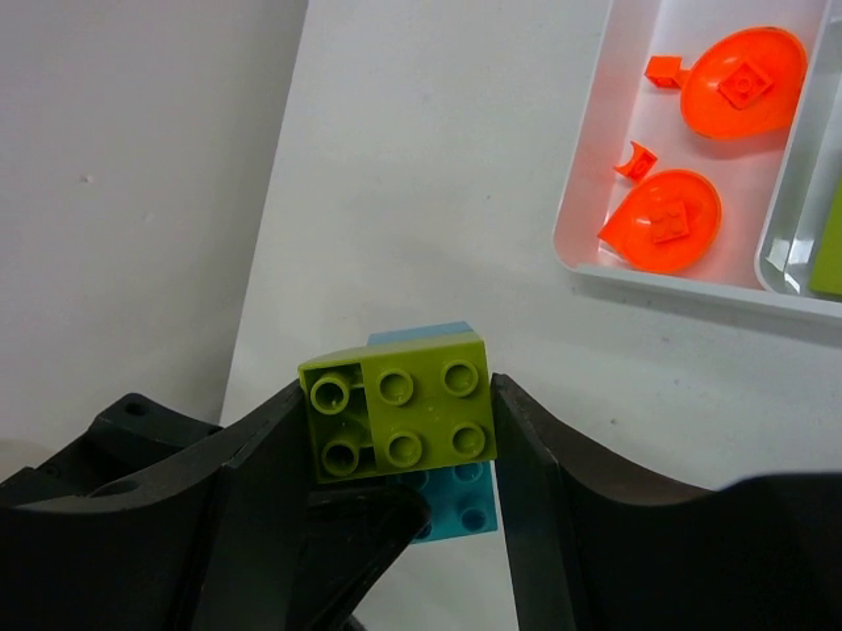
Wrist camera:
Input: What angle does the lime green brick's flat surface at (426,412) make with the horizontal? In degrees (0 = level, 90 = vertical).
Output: 53°
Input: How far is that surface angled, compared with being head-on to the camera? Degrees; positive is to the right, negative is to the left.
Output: 6
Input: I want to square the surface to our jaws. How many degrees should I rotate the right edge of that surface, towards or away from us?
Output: turn it towards us by 5°
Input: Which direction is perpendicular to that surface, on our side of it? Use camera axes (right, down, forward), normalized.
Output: [0.08, 0.01, -1.00]
